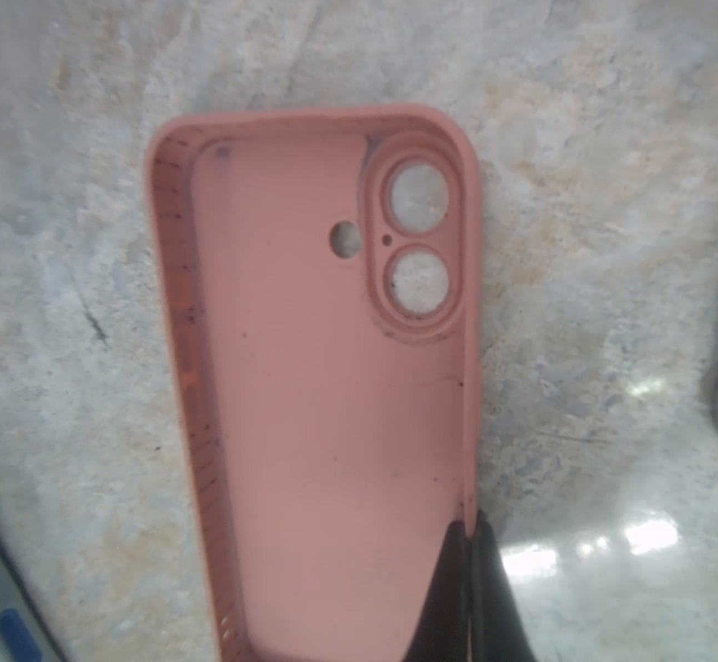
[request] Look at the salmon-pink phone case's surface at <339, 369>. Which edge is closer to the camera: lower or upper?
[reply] Upper
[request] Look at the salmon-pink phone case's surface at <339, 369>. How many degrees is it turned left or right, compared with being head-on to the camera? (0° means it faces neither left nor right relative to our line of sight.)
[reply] 29° left
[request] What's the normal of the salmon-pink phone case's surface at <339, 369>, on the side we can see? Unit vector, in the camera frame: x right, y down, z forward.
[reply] [-0.43, 0.20, -0.88]
